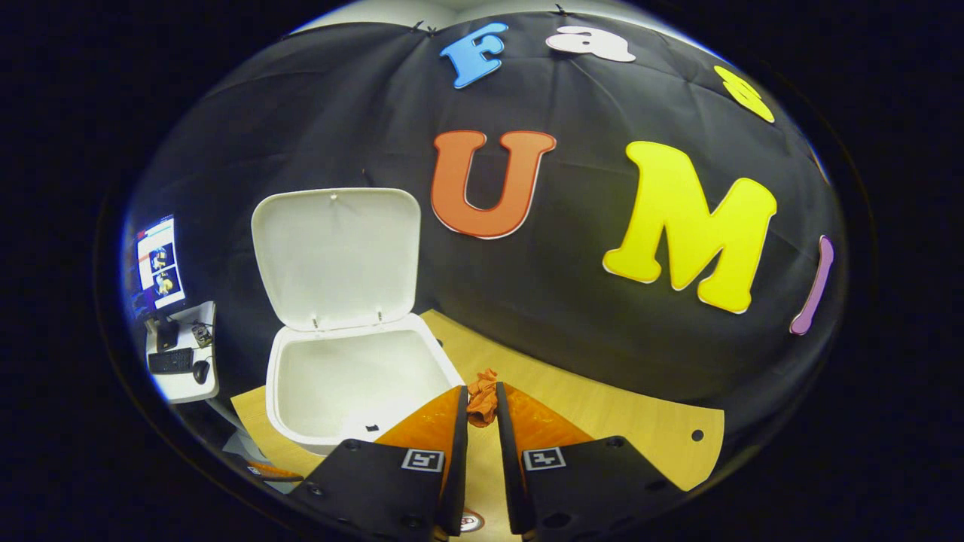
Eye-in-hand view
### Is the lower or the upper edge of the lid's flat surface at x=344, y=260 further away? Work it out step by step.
Normal (right, down, forward): [0.43, 0.38, -0.82]
Result: lower

